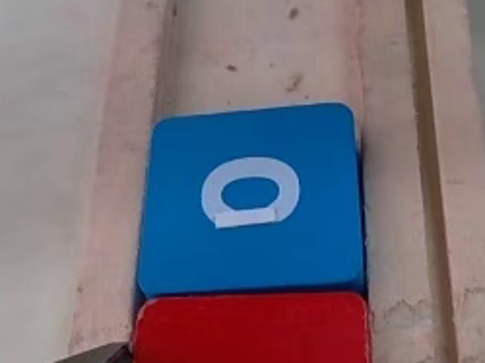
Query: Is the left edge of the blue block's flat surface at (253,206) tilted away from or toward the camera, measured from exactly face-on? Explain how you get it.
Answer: Normal (right, down, forward): (-0.16, -0.57, -0.81)
Result: away
